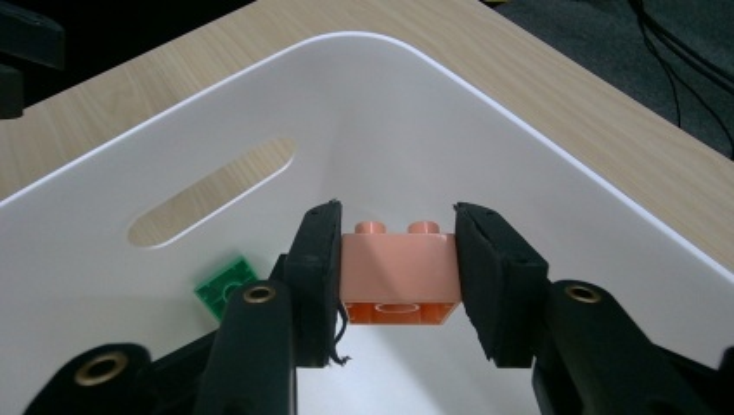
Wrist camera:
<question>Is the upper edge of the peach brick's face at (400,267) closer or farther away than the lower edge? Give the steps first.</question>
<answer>Normal (right, down, forward): x=0.03, y=-0.35, z=-0.94
Result: Farther away</answer>
